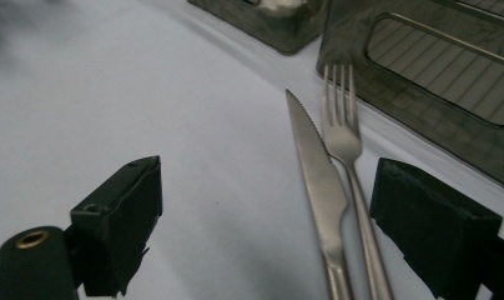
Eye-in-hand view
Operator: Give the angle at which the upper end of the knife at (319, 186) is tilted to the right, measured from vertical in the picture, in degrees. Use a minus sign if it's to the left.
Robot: -14
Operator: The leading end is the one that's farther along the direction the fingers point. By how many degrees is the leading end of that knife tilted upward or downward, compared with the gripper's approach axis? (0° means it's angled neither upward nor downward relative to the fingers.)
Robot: 37 deg upward.
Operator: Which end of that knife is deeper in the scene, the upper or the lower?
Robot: The upper end.
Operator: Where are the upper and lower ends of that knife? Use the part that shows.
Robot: (295, 88) and (347, 299)
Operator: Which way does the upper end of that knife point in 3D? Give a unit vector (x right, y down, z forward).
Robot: x=-0.08, y=-0.82, z=0.57
